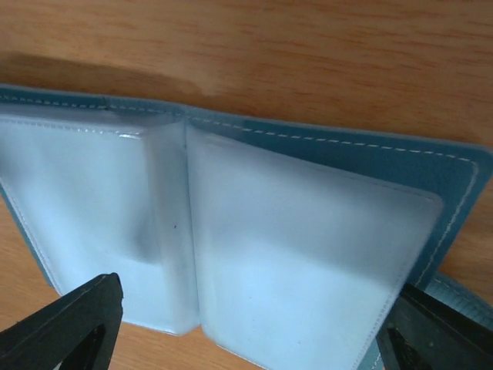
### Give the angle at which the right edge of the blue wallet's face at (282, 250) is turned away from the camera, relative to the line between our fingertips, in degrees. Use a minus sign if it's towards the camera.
-14

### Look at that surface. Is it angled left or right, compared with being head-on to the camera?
left

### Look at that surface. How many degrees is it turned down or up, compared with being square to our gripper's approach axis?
down by 7°

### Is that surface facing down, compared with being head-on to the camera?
yep

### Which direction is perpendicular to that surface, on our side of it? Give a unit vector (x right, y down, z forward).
(-0.25, 0.53, -0.81)

